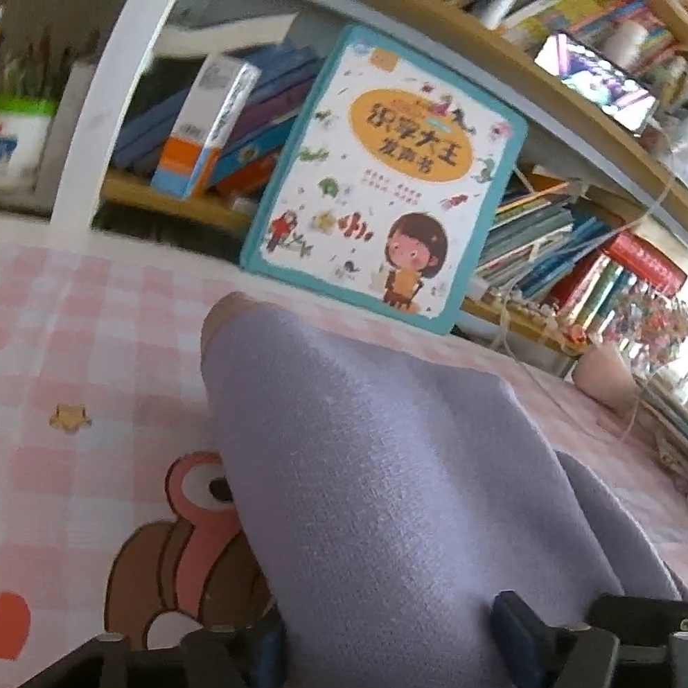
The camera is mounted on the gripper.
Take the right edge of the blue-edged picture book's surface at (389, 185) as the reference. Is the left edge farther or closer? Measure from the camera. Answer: closer
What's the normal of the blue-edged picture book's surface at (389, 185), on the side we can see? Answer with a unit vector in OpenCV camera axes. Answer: x=0.34, y=0.18, z=-0.92
